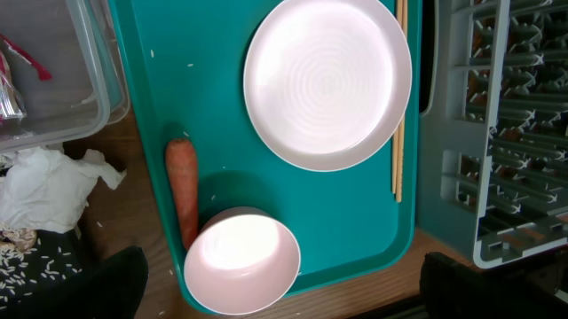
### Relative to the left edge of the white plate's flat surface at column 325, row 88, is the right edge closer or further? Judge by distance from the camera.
further

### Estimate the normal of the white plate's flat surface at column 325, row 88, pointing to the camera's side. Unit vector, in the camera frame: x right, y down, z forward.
x=0.23, y=0.27, z=-0.93

